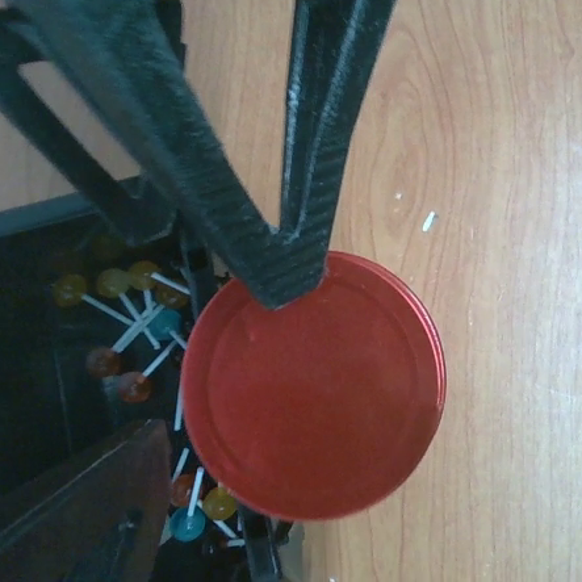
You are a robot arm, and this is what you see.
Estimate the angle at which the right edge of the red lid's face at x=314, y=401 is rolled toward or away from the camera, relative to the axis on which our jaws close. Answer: toward by 3 deg
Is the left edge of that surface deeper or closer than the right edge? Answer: deeper
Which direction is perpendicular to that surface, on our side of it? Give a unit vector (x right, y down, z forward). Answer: [-0.23, -0.05, -0.97]
